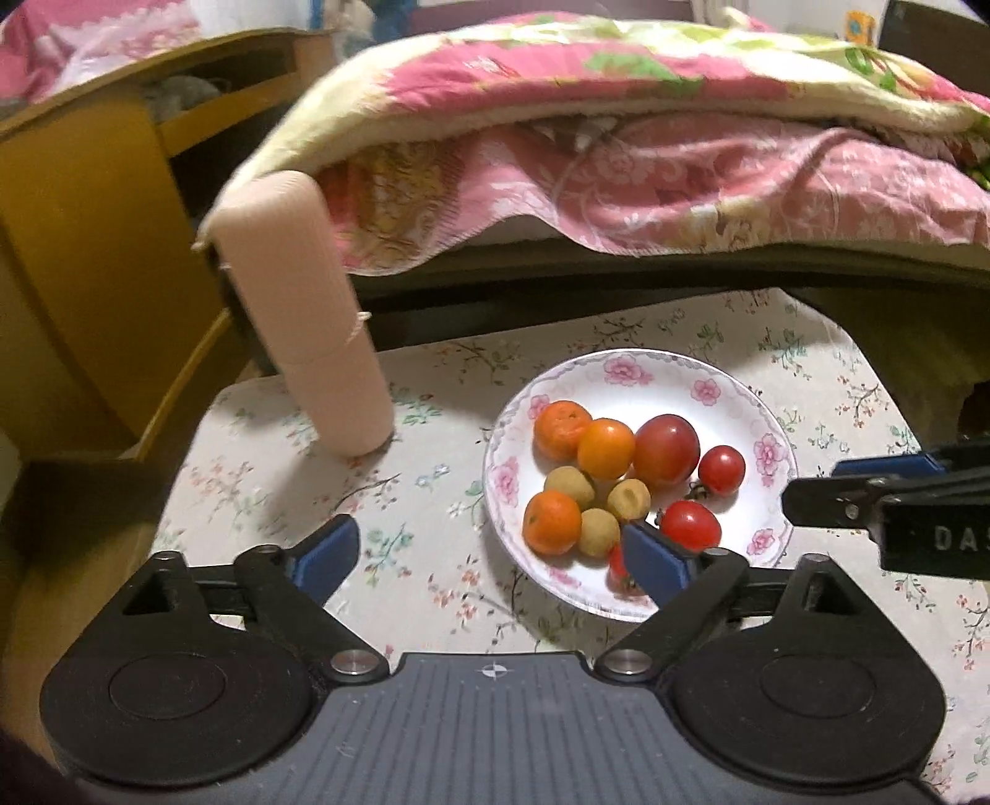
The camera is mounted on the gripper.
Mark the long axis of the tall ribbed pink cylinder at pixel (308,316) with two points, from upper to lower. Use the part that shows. (254,180) and (371,450)
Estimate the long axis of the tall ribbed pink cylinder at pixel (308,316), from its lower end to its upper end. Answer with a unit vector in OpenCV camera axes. [-0.11, -0.68, -0.72]
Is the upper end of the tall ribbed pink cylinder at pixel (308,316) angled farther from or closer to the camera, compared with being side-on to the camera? Closer to the camera.
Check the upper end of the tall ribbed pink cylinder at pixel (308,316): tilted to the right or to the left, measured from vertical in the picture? To the left.
